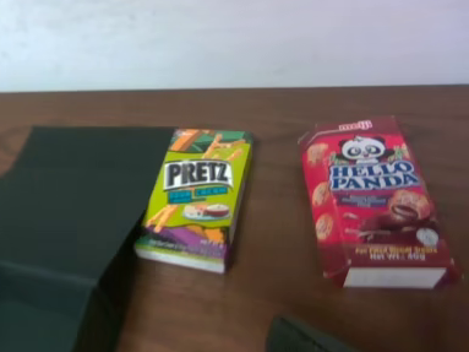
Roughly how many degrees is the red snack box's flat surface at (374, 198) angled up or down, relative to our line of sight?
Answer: 37° up
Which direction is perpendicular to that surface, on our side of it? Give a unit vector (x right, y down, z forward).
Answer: x=-0.07, y=-0.63, z=-0.77
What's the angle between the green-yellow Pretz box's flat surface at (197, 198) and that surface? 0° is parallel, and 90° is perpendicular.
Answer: 2°
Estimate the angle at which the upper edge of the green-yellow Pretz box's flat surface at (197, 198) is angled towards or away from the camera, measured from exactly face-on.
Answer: 38° away from the camera
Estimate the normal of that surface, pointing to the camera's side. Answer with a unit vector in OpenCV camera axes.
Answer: x=-0.05, y=-0.65, z=-0.76
